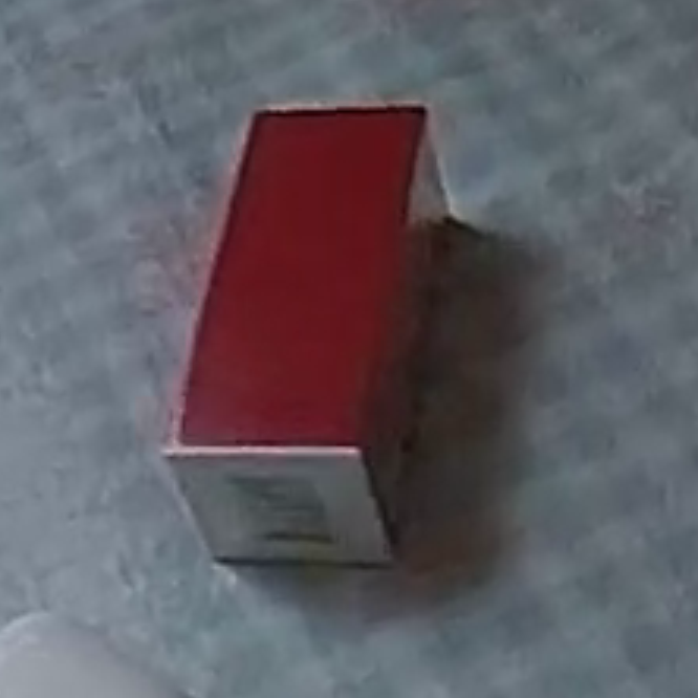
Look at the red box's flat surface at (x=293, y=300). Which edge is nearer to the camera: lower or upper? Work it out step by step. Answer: Normal (right, down, forward): (-0.17, -0.63, -0.76)
Result: The lower edge.
